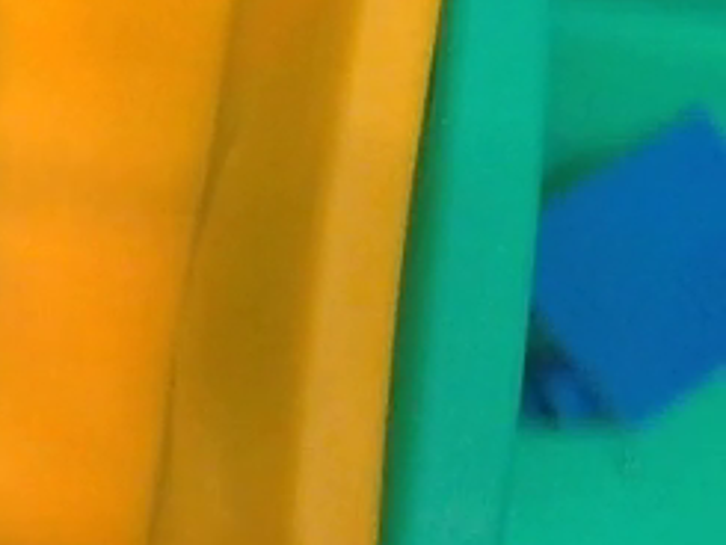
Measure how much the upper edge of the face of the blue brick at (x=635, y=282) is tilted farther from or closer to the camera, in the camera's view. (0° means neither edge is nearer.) 8° farther from the camera
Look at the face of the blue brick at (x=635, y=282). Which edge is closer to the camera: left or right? the left edge
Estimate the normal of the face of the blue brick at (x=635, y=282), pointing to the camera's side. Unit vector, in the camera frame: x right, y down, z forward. [0.31, -0.12, -0.94]
